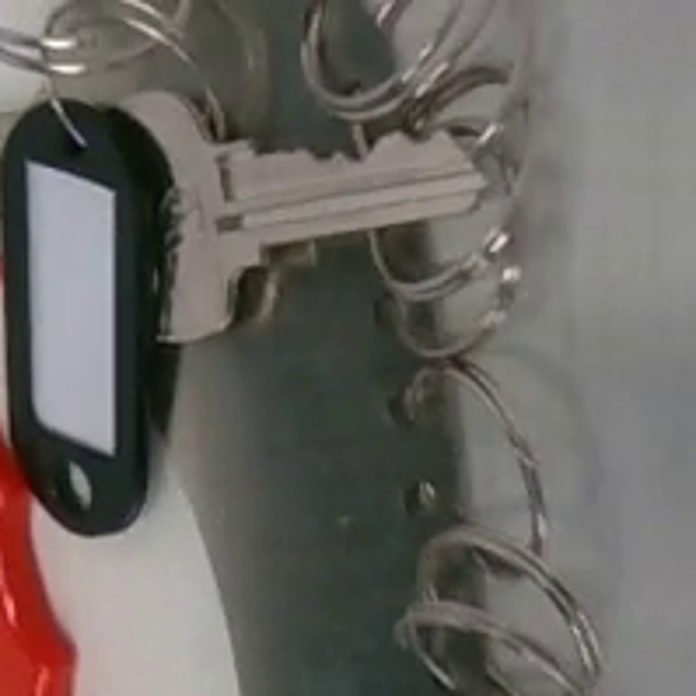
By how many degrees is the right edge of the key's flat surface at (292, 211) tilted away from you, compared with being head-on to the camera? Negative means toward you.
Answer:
-28
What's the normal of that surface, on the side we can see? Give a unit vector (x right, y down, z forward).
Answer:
[-0.43, 0.08, -0.90]
